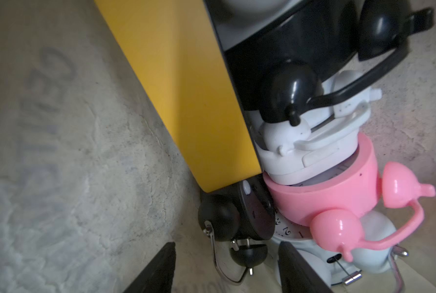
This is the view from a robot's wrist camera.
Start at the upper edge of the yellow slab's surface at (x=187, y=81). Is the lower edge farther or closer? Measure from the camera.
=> Farther
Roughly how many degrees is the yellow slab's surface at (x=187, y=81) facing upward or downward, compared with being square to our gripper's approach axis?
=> Downward by 5 deg
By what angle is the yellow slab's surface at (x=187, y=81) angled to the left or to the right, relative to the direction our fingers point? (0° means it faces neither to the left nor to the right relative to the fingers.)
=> To the right by 6 deg
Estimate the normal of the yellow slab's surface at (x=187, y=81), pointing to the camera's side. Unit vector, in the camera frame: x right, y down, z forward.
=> x=0.05, y=0.49, z=-0.87
